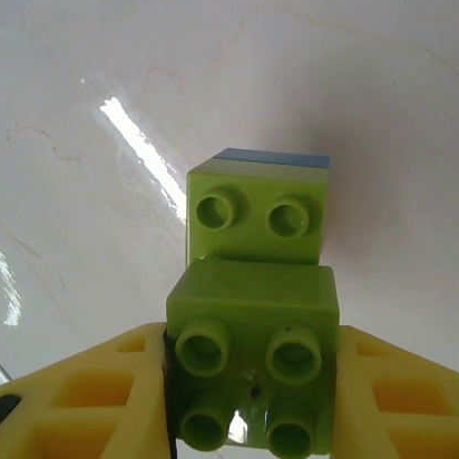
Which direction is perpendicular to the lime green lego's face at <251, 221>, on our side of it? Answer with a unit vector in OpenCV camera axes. [-0.18, 0.23, -0.96]
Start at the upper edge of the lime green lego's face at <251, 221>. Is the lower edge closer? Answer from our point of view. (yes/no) No
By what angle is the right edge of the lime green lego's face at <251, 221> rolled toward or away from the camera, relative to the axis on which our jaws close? Toward by 8 deg
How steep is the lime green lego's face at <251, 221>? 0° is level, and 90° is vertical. 6 deg
